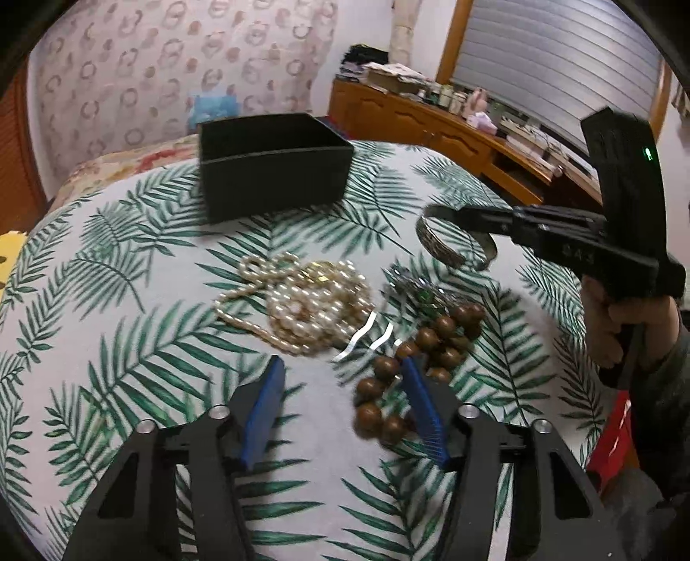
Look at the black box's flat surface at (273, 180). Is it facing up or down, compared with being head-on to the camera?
Down

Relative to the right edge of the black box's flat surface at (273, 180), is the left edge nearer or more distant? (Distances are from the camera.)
Nearer

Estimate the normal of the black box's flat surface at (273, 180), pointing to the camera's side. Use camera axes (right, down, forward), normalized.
x=0.44, y=0.74, z=-0.51

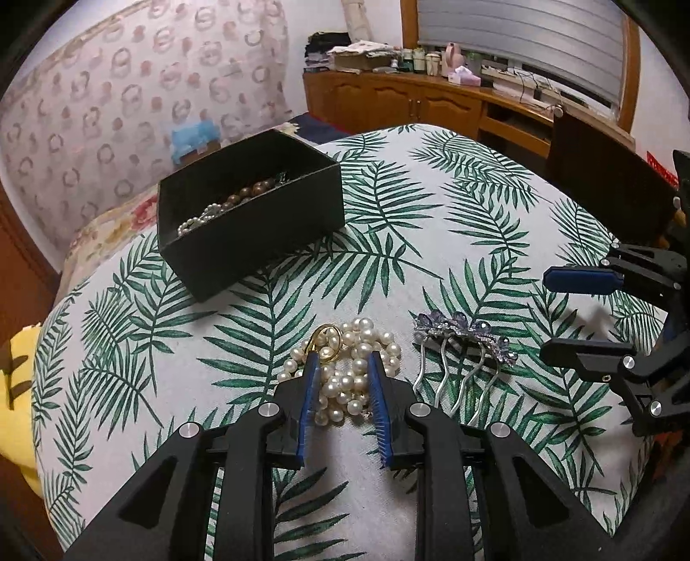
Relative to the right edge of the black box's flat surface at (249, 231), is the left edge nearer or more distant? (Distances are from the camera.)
Nearer

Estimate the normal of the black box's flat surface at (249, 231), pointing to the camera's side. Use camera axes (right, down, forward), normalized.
x=0.55, y=0.64, z=-0.53

